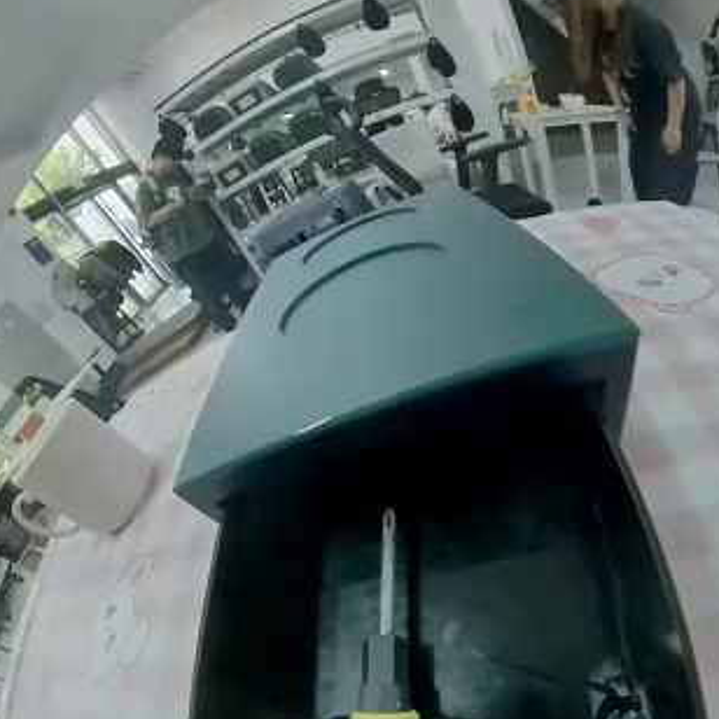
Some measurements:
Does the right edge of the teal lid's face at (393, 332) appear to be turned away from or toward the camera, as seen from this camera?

Toward

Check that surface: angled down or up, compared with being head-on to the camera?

Up

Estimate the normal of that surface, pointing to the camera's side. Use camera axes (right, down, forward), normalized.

[-0.42, -0.77, -0.48]

